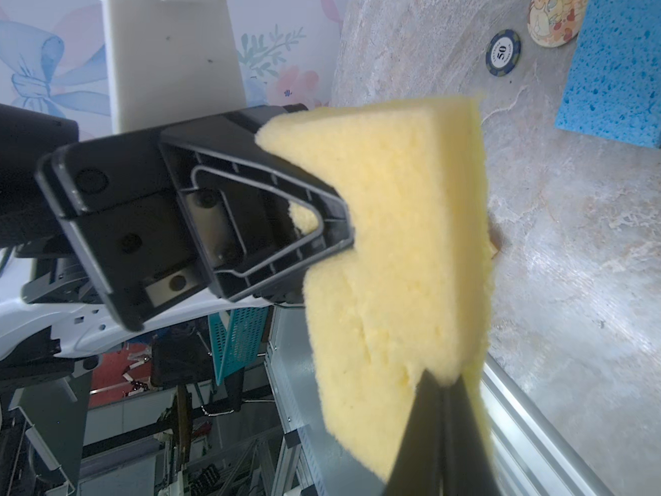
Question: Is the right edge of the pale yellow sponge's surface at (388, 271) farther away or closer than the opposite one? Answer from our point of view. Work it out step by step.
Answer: Normal (right, down, forward): x=-0.78, y=0.27, z=-0.57
Result: Closer.

